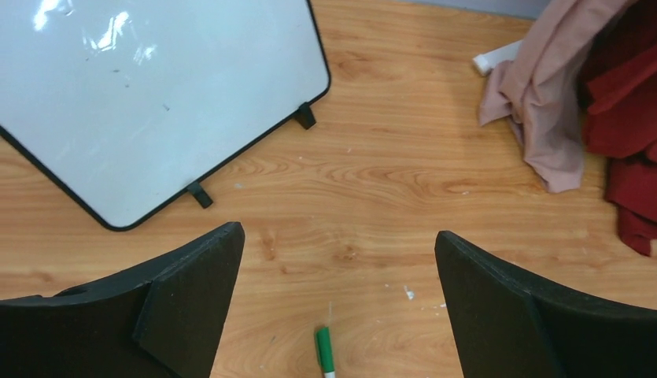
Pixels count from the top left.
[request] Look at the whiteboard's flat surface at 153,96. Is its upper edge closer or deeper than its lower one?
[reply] Closer.
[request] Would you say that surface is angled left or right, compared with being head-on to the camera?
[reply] Right.
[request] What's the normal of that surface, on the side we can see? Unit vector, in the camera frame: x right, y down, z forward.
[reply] (0.64, 0.37, -0.67)
